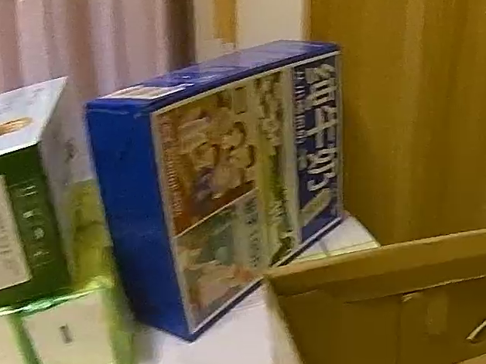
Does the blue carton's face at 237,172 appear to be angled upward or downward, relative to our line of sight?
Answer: Downward
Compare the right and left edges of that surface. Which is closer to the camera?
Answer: The left edge
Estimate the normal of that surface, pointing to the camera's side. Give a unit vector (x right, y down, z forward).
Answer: (0.76, 0.15, -0.64)
